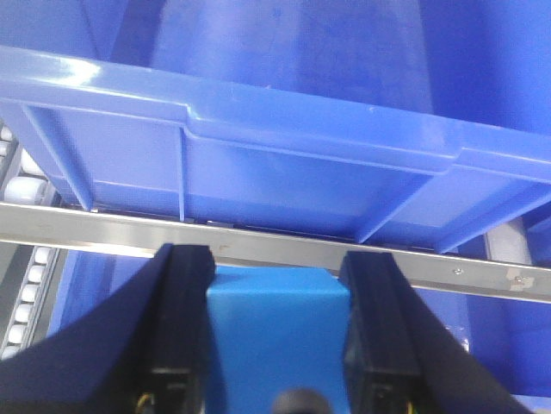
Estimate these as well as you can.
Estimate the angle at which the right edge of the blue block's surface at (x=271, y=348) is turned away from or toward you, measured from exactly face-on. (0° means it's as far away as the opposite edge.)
away by 4°
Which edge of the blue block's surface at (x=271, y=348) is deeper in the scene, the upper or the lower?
lower
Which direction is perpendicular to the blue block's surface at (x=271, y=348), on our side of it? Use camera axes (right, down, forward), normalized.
[0.08, 0.15, -0.99]
